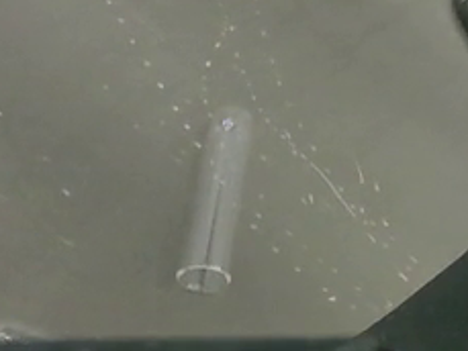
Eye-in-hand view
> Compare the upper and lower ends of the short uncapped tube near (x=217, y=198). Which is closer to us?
the lower end
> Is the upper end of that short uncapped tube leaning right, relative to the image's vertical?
yes
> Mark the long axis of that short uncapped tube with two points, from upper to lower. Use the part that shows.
(x=234, y=106) and (x=200, y=293)
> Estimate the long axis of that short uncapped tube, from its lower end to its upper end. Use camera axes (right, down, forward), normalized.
(0.12, -0.79, 0.60)
